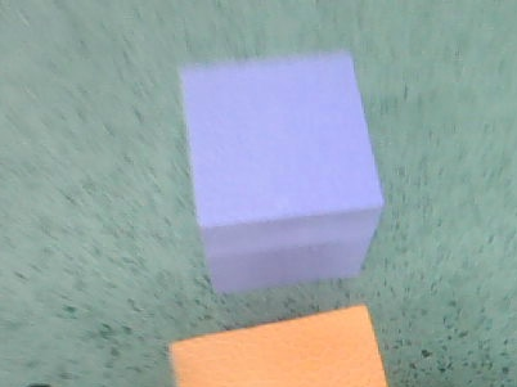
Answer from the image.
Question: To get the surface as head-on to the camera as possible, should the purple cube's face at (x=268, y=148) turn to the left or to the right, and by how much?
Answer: 0 degrees

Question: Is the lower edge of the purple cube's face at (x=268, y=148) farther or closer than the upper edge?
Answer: Closer

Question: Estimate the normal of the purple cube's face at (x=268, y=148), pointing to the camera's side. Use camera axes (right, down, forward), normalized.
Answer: [-0.02, -0.47, -0.88]

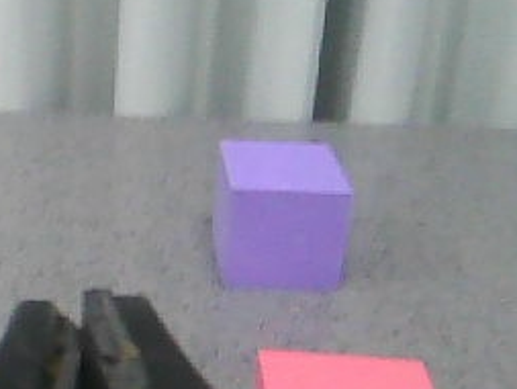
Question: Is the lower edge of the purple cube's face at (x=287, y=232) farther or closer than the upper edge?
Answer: Farther

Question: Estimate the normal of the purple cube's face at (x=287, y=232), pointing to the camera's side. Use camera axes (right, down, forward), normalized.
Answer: [0.14, 0.47, -0.87]

